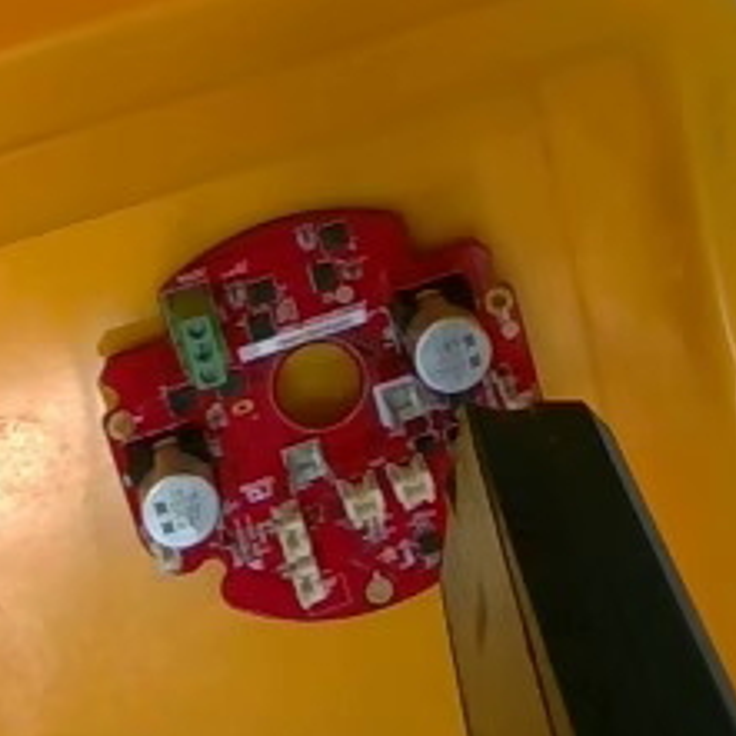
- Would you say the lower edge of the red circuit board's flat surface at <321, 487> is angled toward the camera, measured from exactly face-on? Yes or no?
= No.
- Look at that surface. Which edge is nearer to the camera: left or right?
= Left.
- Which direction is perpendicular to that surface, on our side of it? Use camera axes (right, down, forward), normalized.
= (0.21, 0.43, -0.88)
